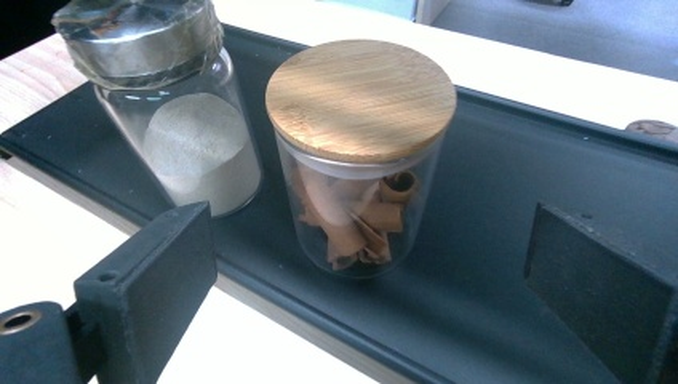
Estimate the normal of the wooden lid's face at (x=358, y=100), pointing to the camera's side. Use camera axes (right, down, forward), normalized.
(-0.02, -0.61, -0.79)
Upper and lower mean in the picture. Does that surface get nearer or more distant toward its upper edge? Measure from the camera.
more distant
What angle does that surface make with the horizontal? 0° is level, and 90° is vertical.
0°
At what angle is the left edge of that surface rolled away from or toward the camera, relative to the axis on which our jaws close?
away by 2°
